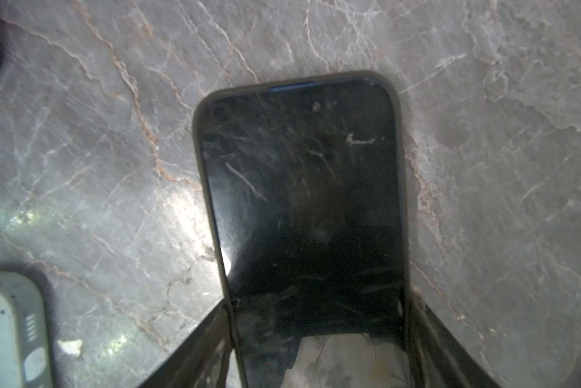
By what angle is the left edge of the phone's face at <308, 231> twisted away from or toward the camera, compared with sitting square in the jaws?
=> 1 deg toward the camera
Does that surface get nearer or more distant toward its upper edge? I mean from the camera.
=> nearer
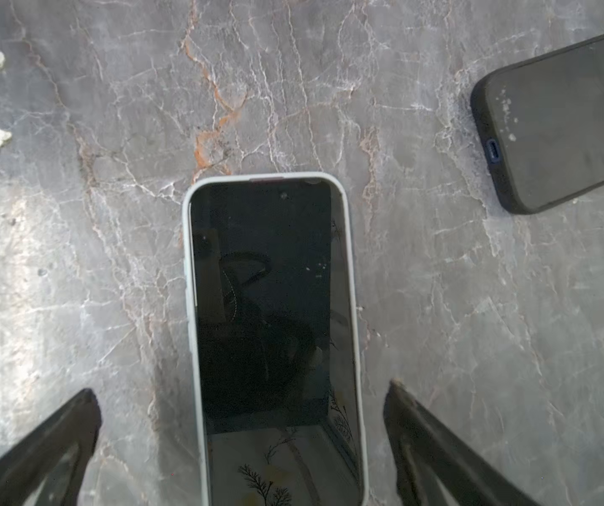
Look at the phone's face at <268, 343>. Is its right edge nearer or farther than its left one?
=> farther
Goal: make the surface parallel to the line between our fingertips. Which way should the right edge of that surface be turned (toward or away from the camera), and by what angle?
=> turn it 9 deg toward the camera
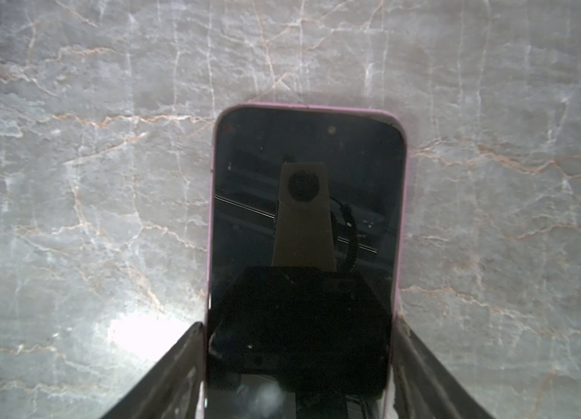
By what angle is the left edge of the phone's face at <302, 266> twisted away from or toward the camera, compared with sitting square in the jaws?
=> 1 deg away from the camera
